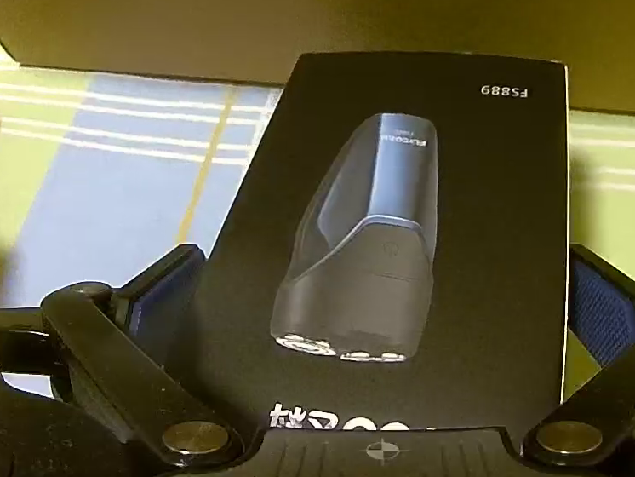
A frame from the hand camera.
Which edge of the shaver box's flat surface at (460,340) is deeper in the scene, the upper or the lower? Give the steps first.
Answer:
Normal (right, down, forward): (-0.19, -0.52, -0.83)
Result: upper
